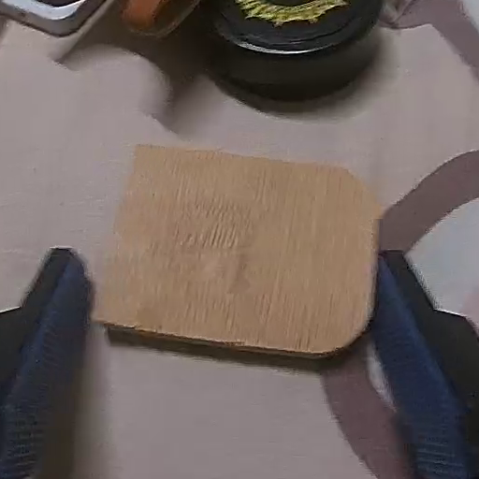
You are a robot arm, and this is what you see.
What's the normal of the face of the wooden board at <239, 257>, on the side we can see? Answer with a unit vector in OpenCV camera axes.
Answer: (-0.08, -0.35, -0.94)
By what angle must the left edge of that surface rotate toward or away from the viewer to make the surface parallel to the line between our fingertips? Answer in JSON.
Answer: {"turn": "toward", "degrees": 6}
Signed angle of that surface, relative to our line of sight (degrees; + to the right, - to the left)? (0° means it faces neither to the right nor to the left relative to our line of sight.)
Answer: -5
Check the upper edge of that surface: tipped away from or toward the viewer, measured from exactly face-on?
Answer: away
